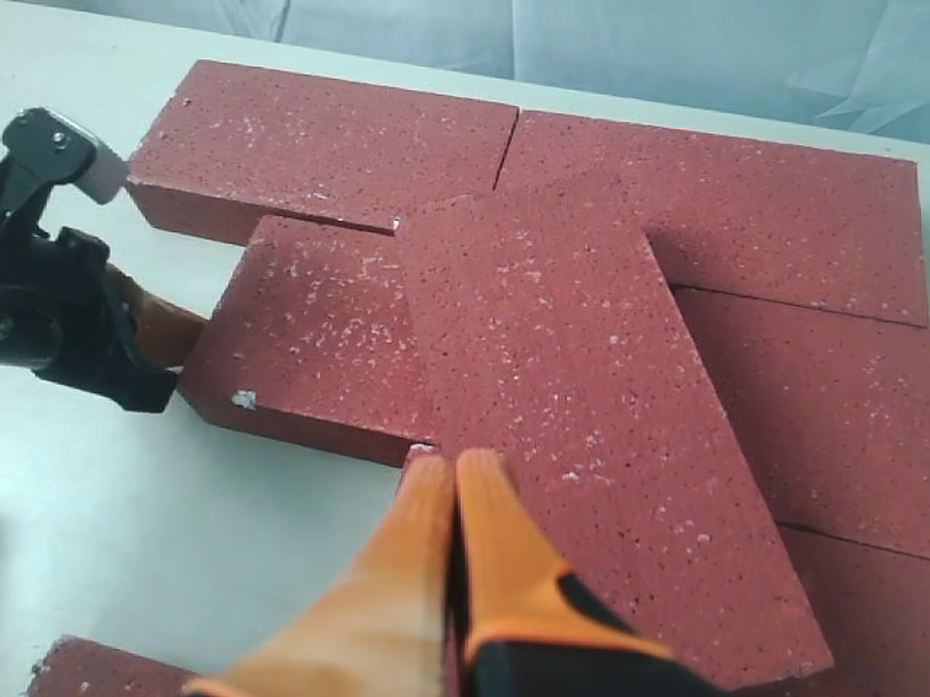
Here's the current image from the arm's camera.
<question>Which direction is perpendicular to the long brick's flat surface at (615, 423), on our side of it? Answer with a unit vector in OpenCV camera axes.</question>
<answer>x=-0.07, y=-0.50, z=-0.86</answer>
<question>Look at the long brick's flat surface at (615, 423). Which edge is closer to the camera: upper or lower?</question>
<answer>lower</answer>
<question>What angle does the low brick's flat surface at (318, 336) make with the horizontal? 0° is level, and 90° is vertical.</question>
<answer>0 degrees</answer>
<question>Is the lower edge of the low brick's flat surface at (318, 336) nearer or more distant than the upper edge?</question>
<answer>nearer</answer>
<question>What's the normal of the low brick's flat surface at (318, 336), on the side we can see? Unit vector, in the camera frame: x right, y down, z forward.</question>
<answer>x=-0.06, y=-0.50, z=-0.87</answer>
